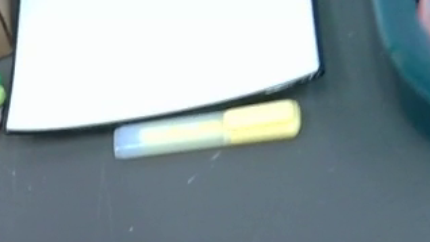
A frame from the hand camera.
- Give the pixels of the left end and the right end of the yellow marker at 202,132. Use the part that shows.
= 114,144 and 300,117
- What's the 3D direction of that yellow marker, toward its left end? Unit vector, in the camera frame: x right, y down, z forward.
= [-0.99, 0.09, 0.06]
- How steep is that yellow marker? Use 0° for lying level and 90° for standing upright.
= 3 deg
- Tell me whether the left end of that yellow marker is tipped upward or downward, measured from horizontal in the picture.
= downward
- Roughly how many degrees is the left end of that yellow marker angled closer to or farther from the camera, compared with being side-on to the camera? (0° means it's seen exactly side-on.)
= 5 deg farther from the camera
